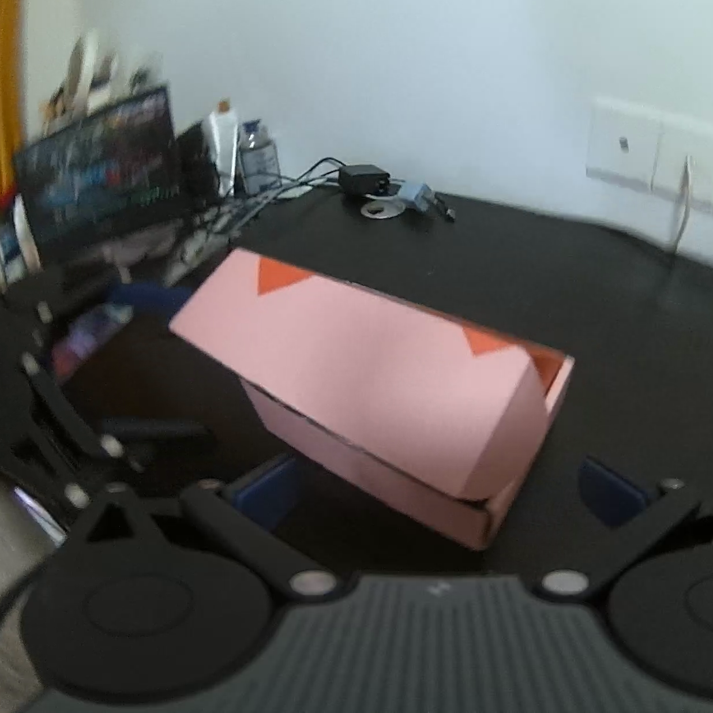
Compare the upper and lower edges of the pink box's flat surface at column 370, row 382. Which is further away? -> upper
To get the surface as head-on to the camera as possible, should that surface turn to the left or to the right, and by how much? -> turn it right by 23 degrees
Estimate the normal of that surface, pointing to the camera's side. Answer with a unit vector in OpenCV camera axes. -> [-0.38, -0.45, -0.81]
